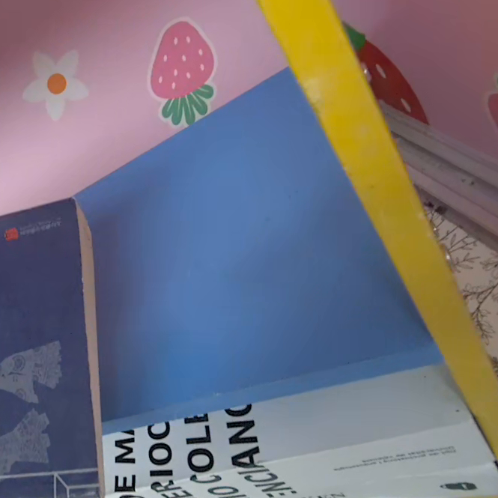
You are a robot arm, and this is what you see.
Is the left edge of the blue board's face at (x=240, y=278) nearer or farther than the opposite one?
Farther
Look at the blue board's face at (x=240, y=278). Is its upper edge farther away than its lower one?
Yes
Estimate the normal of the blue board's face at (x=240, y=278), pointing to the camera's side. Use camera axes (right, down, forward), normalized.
[-0.39, -0.62, -0.68]
